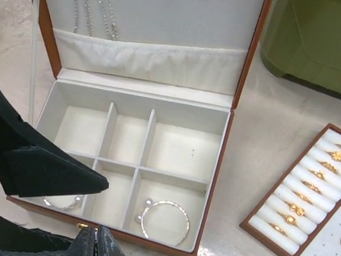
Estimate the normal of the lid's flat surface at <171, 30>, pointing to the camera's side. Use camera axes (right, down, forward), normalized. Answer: x=-0.23, y=0.68, z=-0.70
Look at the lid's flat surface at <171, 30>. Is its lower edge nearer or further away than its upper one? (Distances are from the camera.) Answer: Further away.
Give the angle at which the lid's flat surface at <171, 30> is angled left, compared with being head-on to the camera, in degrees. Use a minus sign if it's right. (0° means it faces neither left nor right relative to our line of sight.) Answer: 14
